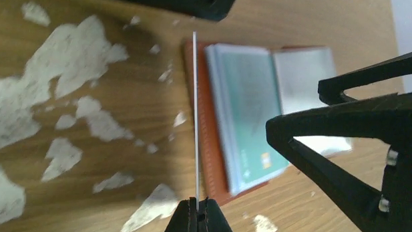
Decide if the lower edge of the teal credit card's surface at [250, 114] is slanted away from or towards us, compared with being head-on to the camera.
Towards
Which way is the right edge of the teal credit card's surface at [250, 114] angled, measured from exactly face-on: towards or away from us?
Away
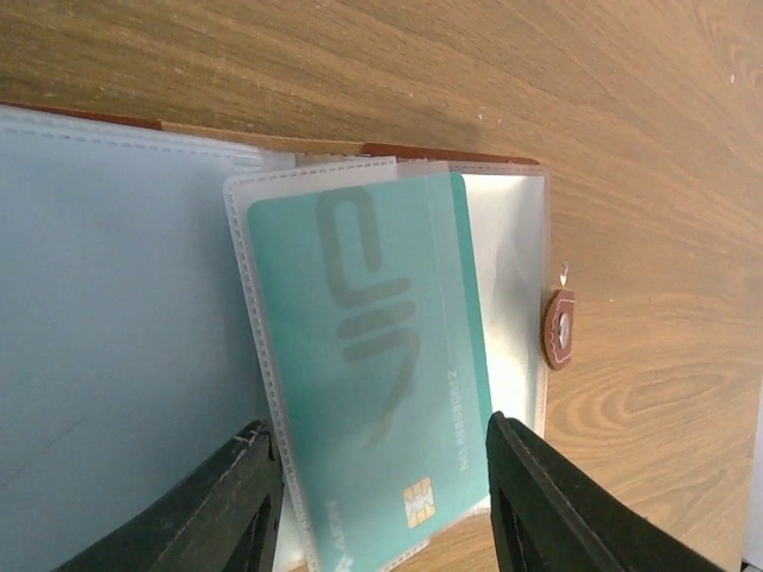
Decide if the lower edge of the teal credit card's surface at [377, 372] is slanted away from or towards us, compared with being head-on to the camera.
Away
